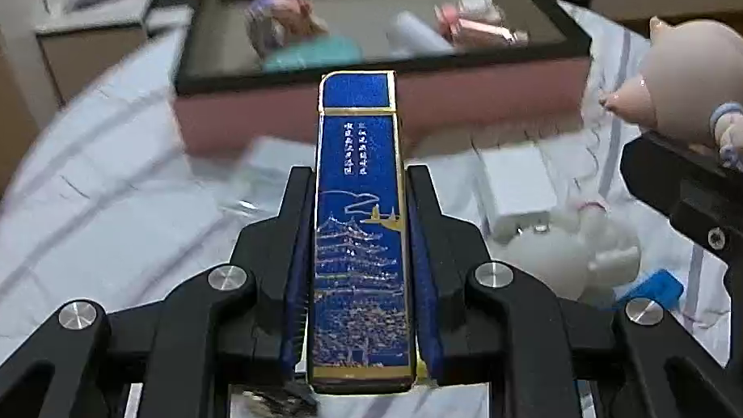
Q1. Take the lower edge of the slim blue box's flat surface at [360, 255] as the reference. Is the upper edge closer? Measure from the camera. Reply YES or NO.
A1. NO

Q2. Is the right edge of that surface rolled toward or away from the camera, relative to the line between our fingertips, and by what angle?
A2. 0°.

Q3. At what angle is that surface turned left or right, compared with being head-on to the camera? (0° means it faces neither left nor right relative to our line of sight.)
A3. 1° right.

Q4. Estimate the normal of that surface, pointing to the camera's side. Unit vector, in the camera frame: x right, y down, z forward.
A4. (0.03, -0.52, -0.86)

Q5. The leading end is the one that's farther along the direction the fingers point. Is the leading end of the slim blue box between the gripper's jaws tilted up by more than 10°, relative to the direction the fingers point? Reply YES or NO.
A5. YES

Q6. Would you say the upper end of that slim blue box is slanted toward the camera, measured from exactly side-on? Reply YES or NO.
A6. NO

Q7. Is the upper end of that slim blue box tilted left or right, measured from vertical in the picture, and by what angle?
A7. 1° left.

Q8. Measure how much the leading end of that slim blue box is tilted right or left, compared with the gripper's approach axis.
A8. 0°.

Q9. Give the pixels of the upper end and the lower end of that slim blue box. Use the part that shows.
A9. [356, 70] and [364, 394]

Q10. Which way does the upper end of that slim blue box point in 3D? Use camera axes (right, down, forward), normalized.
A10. (-0.04, -0.86, 0.52)

